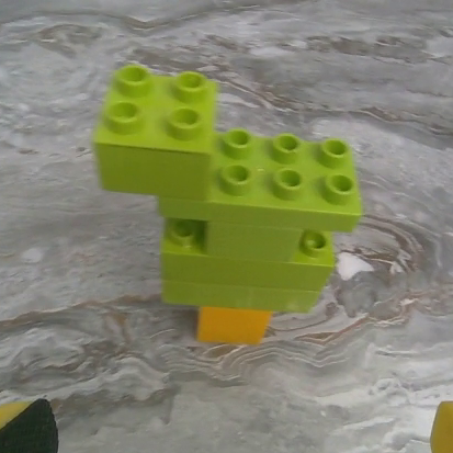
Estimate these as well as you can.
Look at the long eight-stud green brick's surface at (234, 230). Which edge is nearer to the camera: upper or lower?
upper
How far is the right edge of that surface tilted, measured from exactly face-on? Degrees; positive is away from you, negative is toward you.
-2
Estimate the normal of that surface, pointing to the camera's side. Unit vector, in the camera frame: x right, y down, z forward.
[-0.03, 0.78, -0.63]
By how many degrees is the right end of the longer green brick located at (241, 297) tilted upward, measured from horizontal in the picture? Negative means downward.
-4
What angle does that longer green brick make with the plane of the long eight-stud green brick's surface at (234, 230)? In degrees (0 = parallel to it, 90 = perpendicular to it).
0 degrees
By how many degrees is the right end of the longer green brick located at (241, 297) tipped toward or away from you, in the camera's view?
away by 5 degrees
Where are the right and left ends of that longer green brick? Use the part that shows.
(320, 302) and (162, 292)
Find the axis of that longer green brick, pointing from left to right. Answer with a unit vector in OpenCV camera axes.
[1.00, 0.07, 0.04]
